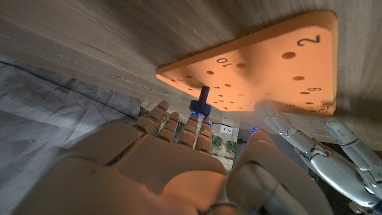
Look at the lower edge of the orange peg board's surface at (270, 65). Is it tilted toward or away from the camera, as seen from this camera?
Away.
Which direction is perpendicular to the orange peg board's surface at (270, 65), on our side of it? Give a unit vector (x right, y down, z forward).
x=-0.20, y=0.97, z=-0.17
